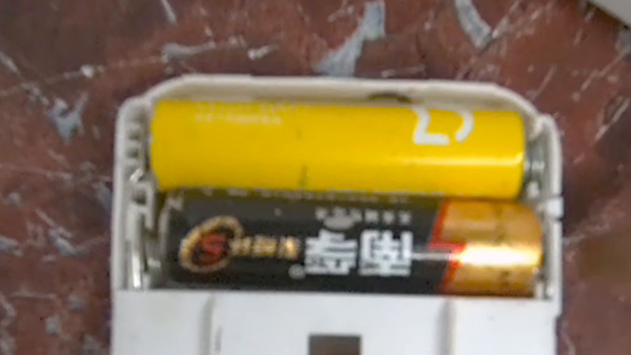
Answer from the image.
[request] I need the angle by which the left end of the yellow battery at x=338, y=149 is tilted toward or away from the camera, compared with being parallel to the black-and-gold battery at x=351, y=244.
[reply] 1 degree away from the camera
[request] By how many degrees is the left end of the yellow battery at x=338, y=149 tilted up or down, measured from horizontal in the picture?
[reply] 3 degrees up
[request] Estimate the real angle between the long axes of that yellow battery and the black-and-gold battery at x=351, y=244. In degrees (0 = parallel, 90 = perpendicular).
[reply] 1 degree
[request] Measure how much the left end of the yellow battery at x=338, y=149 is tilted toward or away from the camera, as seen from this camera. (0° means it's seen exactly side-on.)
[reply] 0 degrees
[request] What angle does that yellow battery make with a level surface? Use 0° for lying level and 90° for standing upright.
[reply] 3 degrees
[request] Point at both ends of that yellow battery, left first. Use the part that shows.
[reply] x=150, y=139 and x=525, y=160
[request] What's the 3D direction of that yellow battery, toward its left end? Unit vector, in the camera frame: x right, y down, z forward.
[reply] (-1.00, -0.05, 0.03)
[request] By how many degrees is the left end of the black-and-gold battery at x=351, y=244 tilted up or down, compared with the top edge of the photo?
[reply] 3 degrees up
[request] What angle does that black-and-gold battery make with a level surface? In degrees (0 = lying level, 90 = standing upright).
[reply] 2 degrees
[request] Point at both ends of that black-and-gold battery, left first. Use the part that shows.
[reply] x=161, y=236 and x=543, y=253
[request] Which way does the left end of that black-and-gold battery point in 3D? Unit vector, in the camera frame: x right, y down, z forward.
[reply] (-1.00, -0.04, 0.01)
